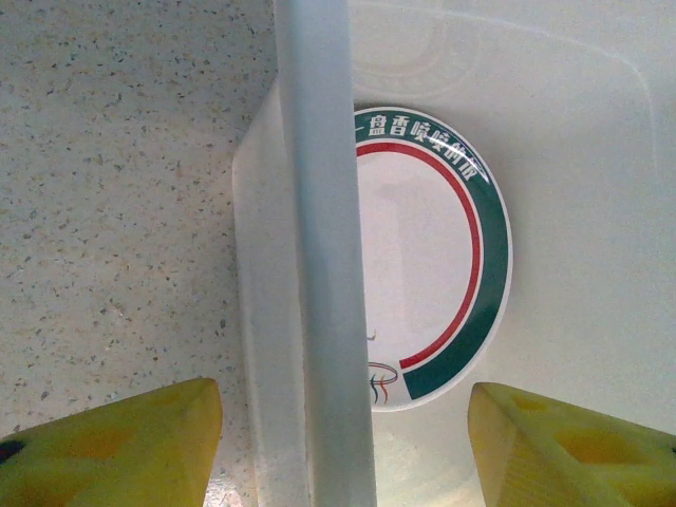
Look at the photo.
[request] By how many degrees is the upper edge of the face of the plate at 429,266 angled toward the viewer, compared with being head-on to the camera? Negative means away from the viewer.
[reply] 3
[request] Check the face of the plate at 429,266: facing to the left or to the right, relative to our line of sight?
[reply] right
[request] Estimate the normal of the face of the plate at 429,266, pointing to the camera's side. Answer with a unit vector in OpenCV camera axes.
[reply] (0.36, 0.02, -0.93)
